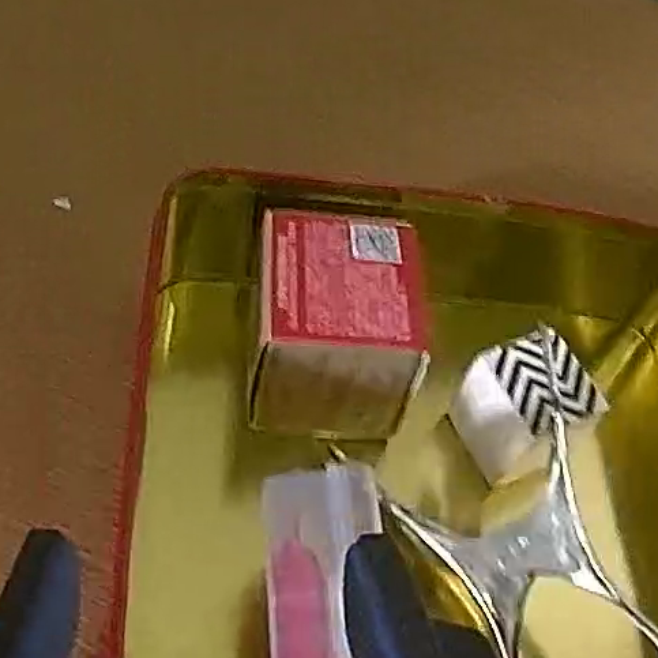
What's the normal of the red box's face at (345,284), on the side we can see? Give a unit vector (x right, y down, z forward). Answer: [0.11, -0.52, -0.84]
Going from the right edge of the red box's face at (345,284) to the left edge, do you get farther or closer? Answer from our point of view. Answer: closer
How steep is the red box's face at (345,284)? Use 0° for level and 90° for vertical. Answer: 6°
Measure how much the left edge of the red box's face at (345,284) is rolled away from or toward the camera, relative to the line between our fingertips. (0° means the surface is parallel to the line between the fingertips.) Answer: 1° away
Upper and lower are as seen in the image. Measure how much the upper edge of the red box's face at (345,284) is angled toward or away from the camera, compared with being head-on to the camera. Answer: 35° away
